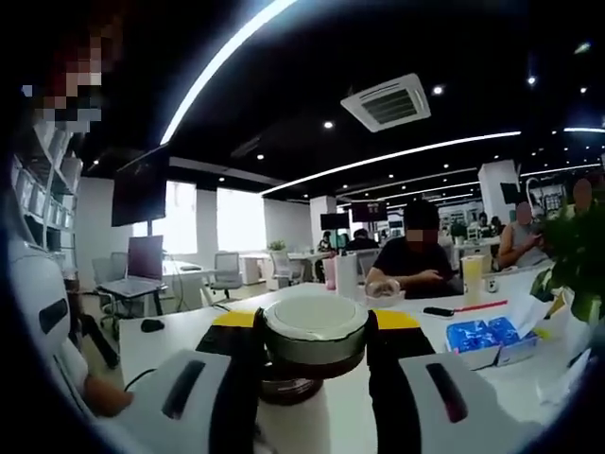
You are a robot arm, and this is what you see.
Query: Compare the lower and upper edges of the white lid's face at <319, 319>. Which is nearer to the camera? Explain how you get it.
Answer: Normal (right, down, forward): (-0.01, -0.98, -0.21)
Result: Lower.
